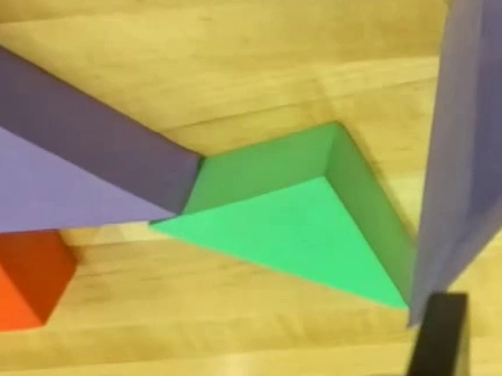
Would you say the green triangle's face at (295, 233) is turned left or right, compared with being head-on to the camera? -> Left.
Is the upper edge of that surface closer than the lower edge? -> Yes.
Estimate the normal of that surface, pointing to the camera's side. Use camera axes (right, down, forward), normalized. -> x=-0.21, y=0.61, z=-0.76
